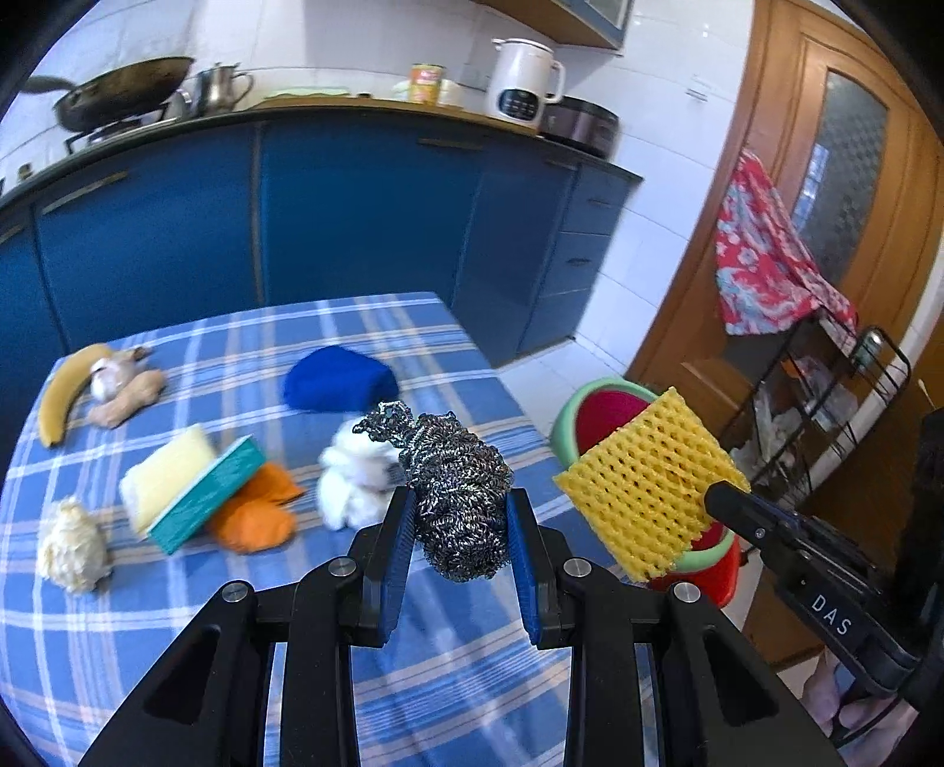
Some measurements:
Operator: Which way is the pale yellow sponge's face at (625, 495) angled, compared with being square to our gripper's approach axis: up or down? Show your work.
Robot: Normal (right, down, forward): [-0.32, -0.33, -0.89]
Fingers: [-0.03, -0.21, 0.98]
Result: Up.
